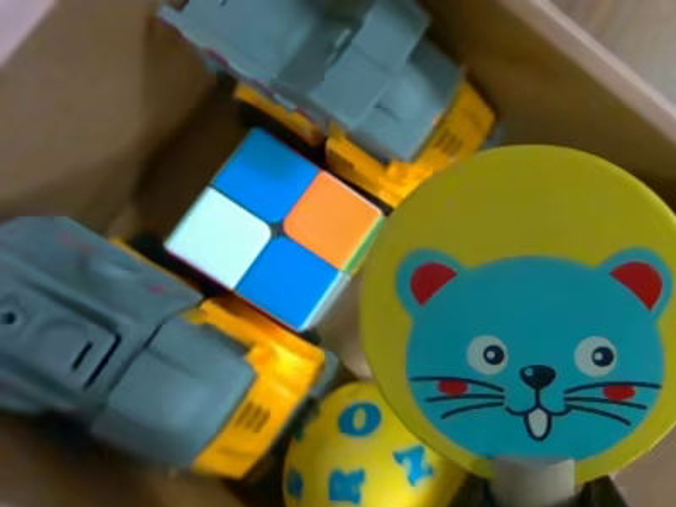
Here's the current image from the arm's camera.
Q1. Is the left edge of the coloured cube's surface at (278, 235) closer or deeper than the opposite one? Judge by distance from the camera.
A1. Deeper.

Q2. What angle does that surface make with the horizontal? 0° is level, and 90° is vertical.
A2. 0°.

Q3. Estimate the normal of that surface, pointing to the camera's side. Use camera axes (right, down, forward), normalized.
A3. (-0.11, -0.07, -0.99)

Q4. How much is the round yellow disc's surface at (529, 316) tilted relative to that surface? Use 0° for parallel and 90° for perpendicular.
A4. 19°.

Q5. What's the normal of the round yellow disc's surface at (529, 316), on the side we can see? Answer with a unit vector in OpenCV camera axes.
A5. (-0.42, 0.02, -0.91)

